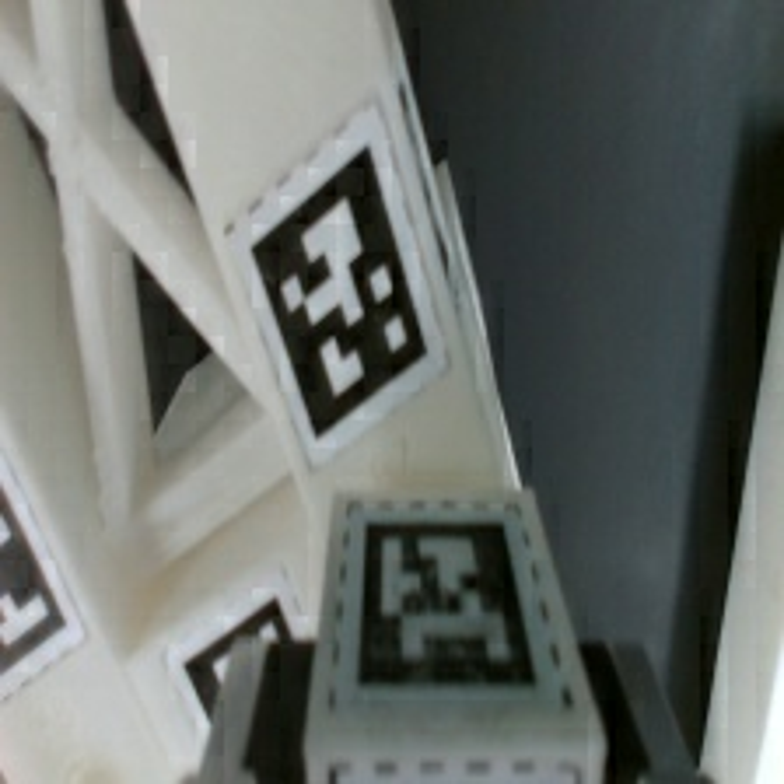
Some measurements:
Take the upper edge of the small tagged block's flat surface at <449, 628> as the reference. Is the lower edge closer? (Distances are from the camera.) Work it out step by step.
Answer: Normal (right, down, forward): x=0.01, y=-0.92, z=-0.39
Result: Yes
